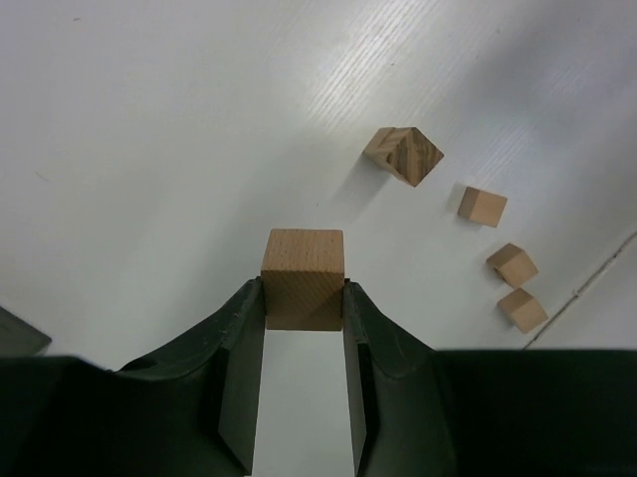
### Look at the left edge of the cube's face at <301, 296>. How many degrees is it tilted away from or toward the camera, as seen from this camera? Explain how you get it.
Normal (right, down, forward): [-0.05, 0.53, -0.85]
Result: 6 degrees away from the camera

